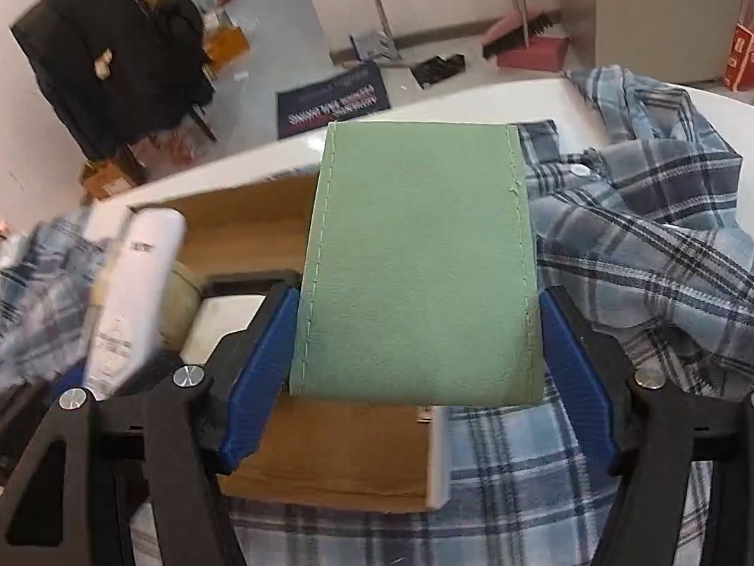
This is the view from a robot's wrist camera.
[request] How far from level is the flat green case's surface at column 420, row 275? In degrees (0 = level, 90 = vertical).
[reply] 13 degrees
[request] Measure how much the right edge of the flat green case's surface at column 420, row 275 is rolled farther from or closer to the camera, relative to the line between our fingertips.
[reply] 1 degree closer to the camera
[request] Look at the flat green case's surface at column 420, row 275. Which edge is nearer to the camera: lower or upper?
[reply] the lower edge
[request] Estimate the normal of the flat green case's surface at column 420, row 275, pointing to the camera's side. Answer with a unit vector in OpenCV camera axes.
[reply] (-0.10, -0.33, -0.94)
